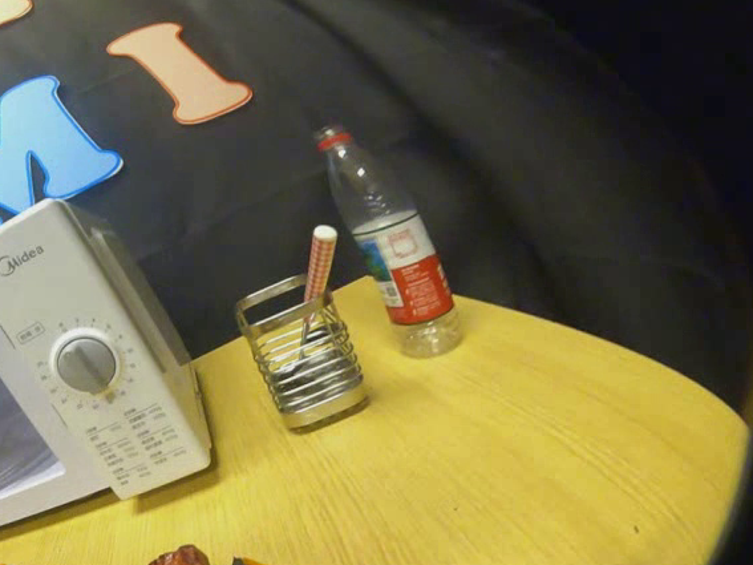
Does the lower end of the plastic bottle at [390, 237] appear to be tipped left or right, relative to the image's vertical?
right
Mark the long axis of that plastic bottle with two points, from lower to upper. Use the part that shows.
[436, 355] and [323, 127]
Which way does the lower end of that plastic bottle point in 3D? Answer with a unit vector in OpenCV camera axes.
[0.35, 0.92, 0.17]
